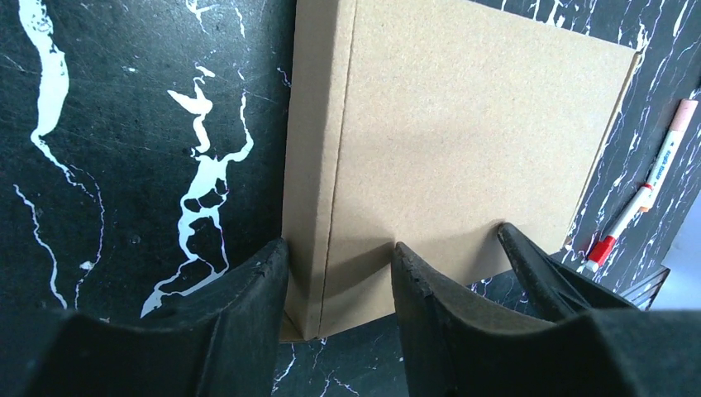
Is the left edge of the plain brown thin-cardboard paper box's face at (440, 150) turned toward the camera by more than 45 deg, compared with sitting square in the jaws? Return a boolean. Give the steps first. Normal (right, down, forward): [0.54, 0.38, -0.75]
Line between the fingertips: [1.00, 0.00, 0.02]
Result: false
